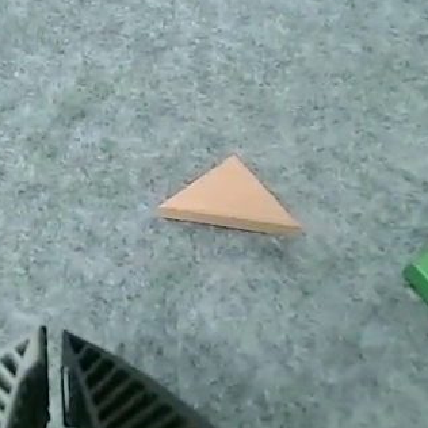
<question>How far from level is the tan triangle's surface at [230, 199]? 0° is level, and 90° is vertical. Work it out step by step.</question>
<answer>Normal (right, down, forward): x=0.18, y=-0.49, z=-0.85
Up: x=0.17, y=-0.46, z=-0.87
Result: 3°</answer>
